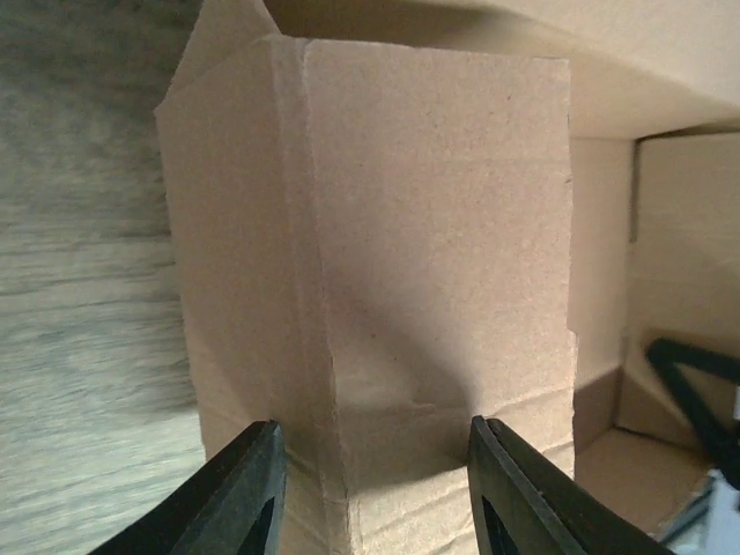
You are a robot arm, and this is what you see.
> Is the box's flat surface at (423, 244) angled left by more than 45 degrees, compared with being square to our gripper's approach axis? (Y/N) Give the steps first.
Normal (right, down, forward): (0.51, 0.13, -0.85)
Fingers: (0.01, -0.41, 0.91)
Result: N
